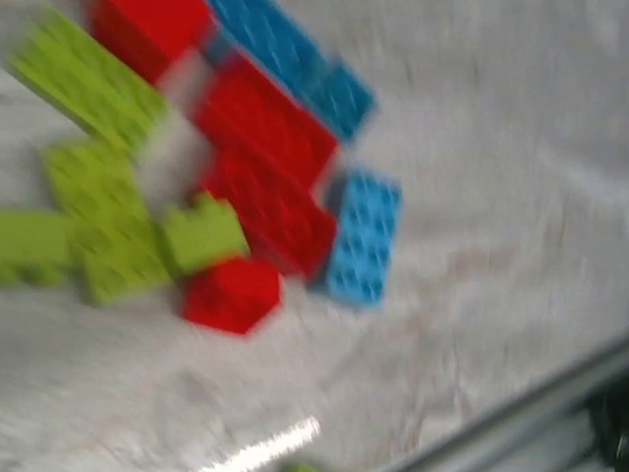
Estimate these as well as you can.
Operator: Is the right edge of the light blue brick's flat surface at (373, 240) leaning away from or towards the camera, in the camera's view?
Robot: Away.
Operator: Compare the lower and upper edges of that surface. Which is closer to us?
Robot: Lower.
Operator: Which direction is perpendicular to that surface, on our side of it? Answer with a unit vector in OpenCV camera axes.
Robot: [0.53, -0.20, -0.82]
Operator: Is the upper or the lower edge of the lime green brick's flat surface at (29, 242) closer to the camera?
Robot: Lower.
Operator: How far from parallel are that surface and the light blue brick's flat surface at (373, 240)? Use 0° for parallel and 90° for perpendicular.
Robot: 0 degrees.
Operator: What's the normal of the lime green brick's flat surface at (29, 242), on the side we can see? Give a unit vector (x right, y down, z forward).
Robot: [0.54, -0.19, -0.82]
